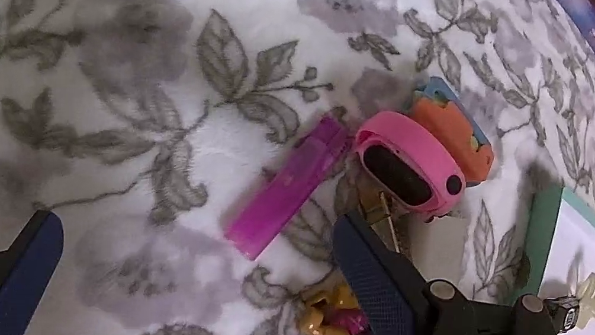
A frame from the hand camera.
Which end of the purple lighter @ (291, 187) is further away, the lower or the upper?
The upper end.
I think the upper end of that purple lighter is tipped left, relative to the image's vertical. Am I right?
No.
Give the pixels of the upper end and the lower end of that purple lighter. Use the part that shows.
(340, 122) and (238, 250)
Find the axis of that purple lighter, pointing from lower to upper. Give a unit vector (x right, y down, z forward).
x=0.59, y=-0.74, z=0.32
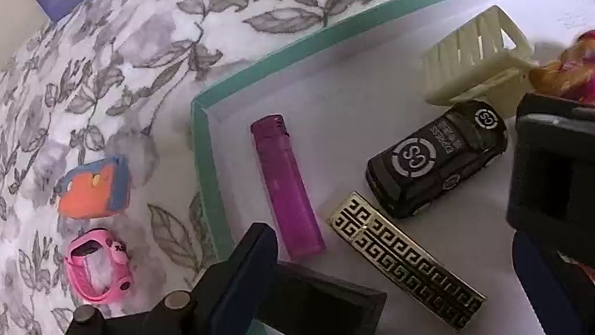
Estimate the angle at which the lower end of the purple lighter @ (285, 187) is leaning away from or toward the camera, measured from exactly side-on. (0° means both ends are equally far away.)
21 degrees toward the camera.
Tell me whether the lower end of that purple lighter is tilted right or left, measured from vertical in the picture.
Right.
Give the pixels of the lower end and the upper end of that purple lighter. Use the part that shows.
(309, 256) and (265, 116)
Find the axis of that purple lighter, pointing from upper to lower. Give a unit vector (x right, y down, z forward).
x=0.28, y=0.88, z=-0.38
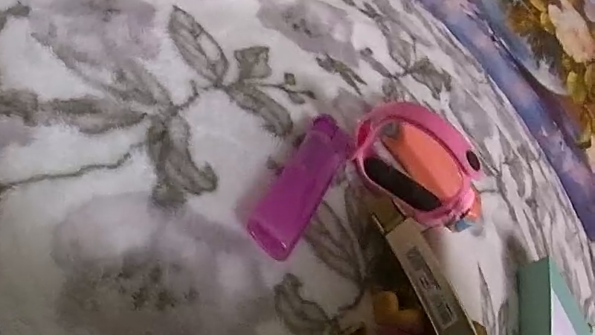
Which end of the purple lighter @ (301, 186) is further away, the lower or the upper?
The upper end.
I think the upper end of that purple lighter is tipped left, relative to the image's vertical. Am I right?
No.
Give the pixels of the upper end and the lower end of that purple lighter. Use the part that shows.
(338, 122) and (260, 248)
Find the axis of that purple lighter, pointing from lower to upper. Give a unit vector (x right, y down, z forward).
x=0.39, y=-0.55, z=0.74
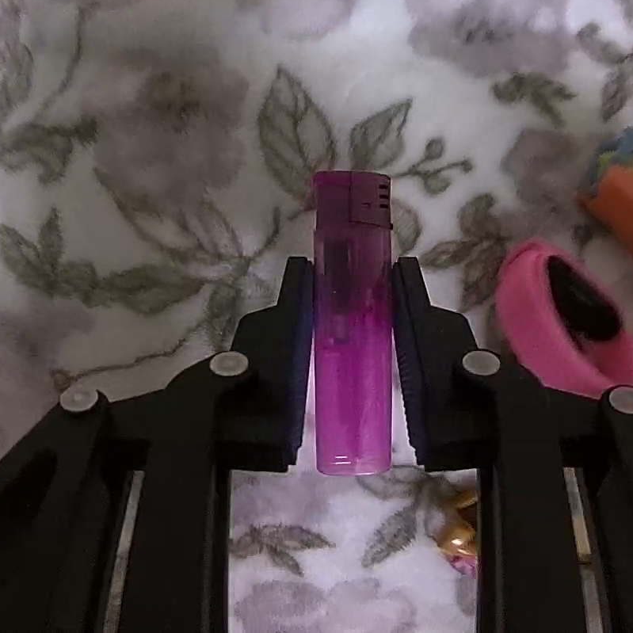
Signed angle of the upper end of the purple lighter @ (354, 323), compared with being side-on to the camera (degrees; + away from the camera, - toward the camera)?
-6
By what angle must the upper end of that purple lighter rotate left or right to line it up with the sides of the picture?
Turn it 1 degree left.
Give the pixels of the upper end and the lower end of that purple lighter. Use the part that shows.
(357, 170) and (349, 474)
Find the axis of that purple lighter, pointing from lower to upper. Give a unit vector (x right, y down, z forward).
x=0.03, y=-1.00, z=-0.09
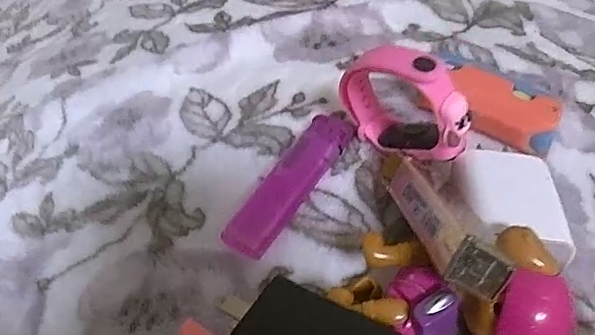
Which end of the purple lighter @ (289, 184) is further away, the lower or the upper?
The upper end.
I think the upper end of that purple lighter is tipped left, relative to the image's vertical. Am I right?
No.
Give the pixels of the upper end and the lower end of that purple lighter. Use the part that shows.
(342, 116) and (236, 253)
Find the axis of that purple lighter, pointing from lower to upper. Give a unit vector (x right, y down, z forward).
x=0.52, y=-0.68, z=0.52
